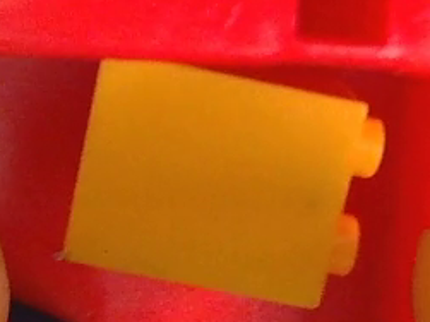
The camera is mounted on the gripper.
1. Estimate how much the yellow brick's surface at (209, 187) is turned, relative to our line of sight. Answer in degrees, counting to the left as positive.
-1
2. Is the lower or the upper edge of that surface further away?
the lower edge
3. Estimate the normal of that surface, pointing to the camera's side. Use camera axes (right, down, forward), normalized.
x=0.02, y=0.31, z=-0.95
